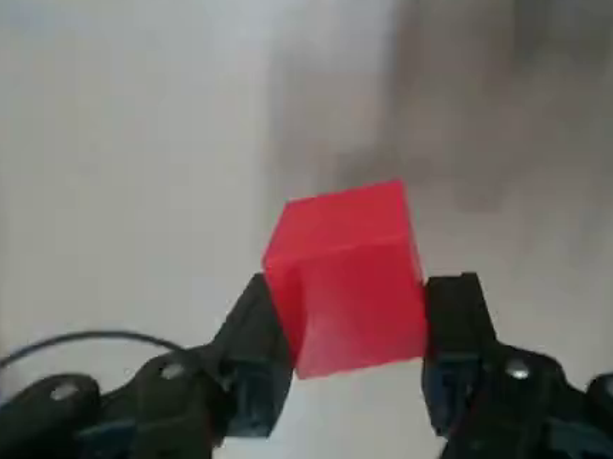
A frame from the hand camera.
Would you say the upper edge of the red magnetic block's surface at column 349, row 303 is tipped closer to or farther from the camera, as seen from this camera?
Closer to the camera.
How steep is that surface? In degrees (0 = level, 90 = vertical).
7°.
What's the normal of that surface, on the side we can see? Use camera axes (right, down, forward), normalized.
x=-0.15, y=0.40, z=-0.90
